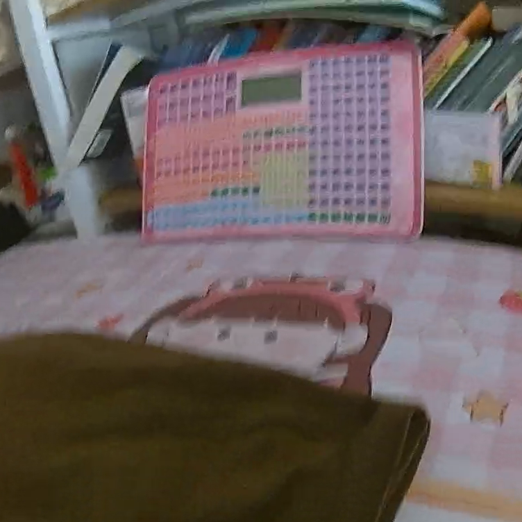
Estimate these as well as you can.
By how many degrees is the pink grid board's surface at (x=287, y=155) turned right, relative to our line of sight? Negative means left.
-21
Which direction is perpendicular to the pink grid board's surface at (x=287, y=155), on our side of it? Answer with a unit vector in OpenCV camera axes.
(-0.40, -0.05, -0.91)
